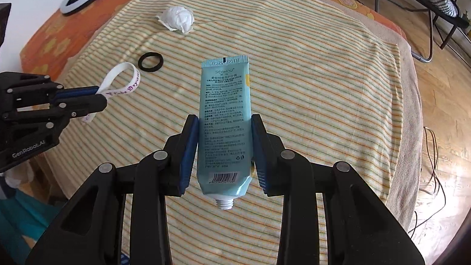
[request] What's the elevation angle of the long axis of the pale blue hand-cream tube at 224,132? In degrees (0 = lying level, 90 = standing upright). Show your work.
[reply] Ends: lower 225,209; upper 224,55
Axis, upper to lower (right, down, forward): x=0.03, y=0.95, z=-0.31
Up: x=-0.01, y=-0.28, z=-0.96
Result: 2 deg
